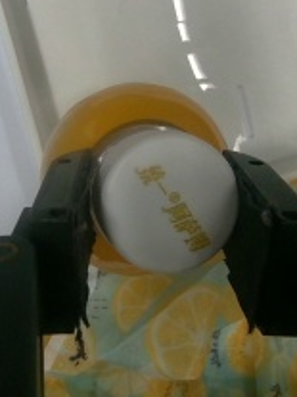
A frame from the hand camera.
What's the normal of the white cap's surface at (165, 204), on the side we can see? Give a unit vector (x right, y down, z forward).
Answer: x=0.14, y=0.06, z=-0.99
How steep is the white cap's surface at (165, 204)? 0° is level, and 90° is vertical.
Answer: 6 deg
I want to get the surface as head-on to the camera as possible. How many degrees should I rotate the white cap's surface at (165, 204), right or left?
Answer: Turn it left by 11 deg
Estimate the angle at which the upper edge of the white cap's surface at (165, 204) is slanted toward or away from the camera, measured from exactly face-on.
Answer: Toward by 4 deg
